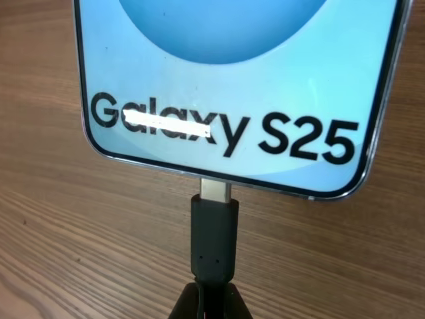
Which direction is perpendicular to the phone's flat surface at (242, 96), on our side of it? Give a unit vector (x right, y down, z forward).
[-0.28, 0.22, -0.93]

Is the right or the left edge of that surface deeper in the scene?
Left

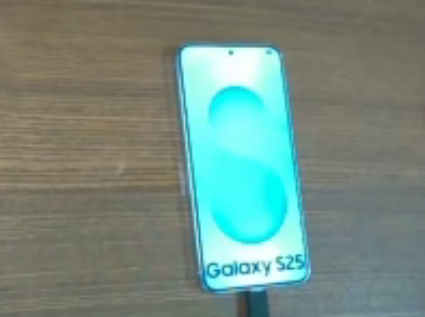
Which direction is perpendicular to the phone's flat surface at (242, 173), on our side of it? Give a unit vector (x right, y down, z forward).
[0.40, -0.21, -0.89]

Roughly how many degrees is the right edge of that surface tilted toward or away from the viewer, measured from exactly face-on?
Away by 27 deg

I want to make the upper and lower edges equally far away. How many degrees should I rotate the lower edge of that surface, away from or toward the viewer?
Turn it away from the viewer by 12 deg

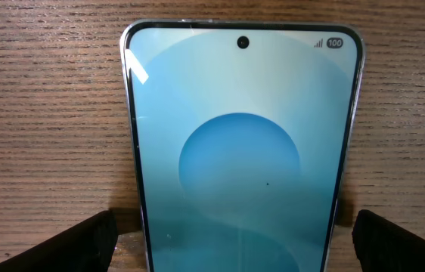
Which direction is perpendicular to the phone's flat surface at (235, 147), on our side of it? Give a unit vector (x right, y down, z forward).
[-0.08, 0.31, -0.95]

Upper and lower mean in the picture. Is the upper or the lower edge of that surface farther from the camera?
Lower

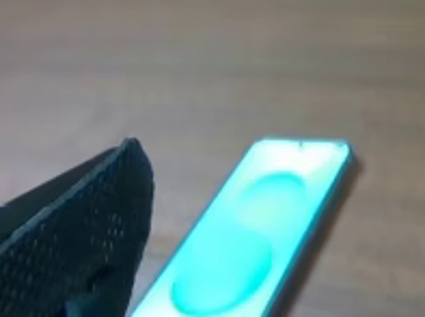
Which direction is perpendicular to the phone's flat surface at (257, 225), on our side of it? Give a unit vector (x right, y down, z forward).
[-0.33, -0.75, -0.57]

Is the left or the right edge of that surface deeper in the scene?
Left

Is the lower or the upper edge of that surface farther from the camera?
Upper

